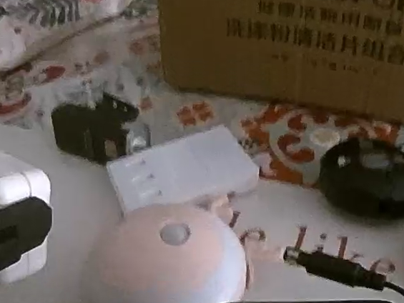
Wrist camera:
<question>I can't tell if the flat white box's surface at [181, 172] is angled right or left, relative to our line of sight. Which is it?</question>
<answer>left</answer>
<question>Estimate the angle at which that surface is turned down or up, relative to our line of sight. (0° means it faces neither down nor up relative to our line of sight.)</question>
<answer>up by 48°</answer>
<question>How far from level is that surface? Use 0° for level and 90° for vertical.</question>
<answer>2°</answer>
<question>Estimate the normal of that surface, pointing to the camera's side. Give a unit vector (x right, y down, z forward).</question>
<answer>[-0.07, -0.77, -0.64]</answer>
